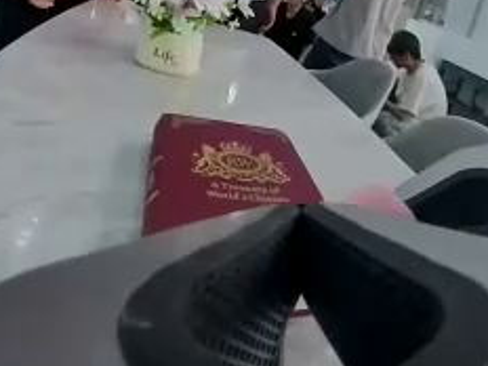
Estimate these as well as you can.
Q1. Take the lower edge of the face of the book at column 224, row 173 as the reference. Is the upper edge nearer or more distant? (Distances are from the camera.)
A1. more distant

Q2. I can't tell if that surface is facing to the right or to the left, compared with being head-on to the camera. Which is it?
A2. right

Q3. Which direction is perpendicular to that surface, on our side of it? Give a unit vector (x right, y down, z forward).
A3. x=0.25, y=-0.75, z=-0.61

